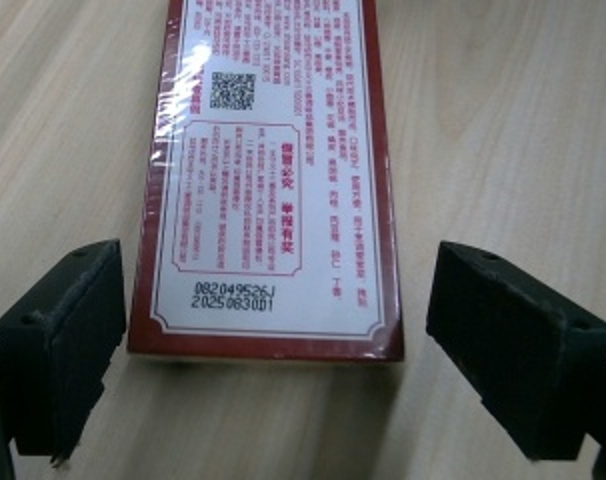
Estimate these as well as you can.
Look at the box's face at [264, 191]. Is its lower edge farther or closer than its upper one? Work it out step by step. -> Normal (right, down, forward): [0.15, -0.32, -0.93]
Result: Closer.
